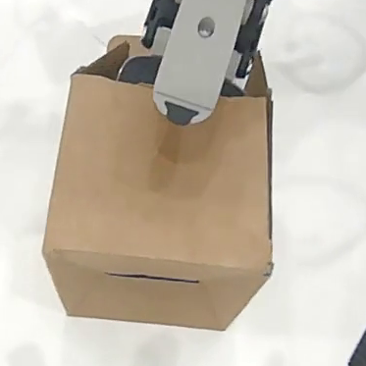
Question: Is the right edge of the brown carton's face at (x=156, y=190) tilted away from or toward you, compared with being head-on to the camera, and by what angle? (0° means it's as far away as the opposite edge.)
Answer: 4 deg away from me

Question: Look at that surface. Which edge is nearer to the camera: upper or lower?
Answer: the lower edge

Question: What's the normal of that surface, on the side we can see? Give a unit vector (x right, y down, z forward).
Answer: (0.11, -0.49, -0.86)

